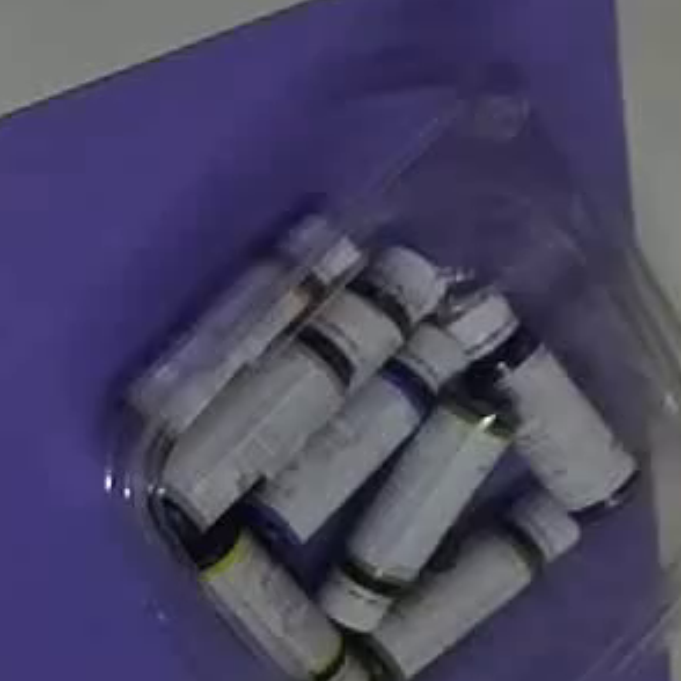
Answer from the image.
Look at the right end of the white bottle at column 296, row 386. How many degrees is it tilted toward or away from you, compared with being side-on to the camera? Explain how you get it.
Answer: Ends: right column 429, row 263; left column 173, row 501
Axis, left to right (right, down, forward): (0.65, -0.62, 0.43)
Result: 24° away.
